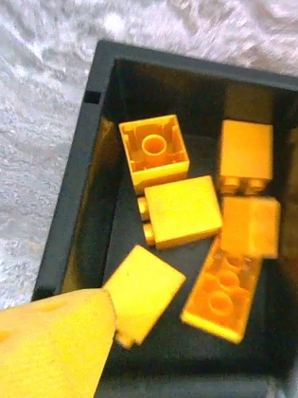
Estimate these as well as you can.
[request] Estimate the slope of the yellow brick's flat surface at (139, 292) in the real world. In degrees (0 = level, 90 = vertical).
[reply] 2 degrees
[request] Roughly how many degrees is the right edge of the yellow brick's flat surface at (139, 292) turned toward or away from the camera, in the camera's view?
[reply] toward by 3 degrees
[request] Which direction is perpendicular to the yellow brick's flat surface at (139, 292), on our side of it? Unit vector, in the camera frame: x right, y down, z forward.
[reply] [-0.03, -0.26, -0.97]
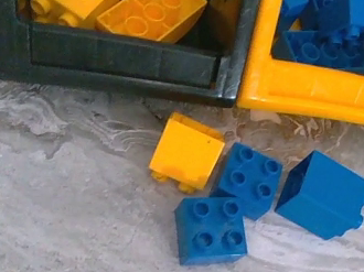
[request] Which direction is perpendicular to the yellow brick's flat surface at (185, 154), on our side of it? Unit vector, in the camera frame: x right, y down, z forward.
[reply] [-0.02, 0.18, -0.98]
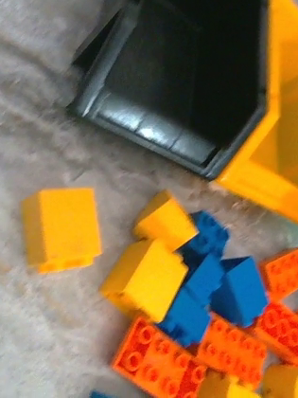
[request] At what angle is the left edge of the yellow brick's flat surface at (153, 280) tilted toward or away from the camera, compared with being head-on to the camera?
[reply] toward by 34 degrees
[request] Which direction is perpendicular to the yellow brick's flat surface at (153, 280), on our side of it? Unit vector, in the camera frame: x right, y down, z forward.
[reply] [0.55, -0.22, -0.81]
